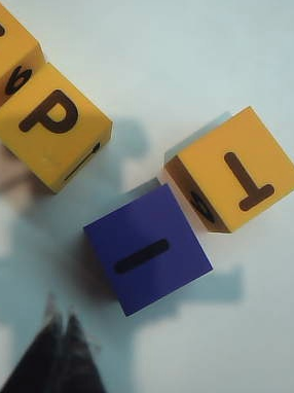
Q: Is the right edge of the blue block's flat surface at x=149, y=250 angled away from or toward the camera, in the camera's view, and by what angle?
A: 6° away from the camera
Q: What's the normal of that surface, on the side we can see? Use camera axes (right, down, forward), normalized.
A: [0.11, -0.06, -0.99]
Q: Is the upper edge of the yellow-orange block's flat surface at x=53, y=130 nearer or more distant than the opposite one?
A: more distant
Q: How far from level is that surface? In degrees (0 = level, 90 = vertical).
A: 1°
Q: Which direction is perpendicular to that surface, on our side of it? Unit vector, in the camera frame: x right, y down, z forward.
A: [0.12, -0.07, -0.99]
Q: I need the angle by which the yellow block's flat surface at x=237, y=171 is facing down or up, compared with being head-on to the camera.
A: 7° up
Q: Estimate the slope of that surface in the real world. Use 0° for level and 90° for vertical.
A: 0°
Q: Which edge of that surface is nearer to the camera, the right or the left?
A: the left edge
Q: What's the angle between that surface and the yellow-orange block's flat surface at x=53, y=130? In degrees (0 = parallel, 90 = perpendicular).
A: 1°
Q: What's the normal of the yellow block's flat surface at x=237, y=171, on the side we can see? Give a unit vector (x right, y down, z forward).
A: [0.10, -0.06, -0.99]
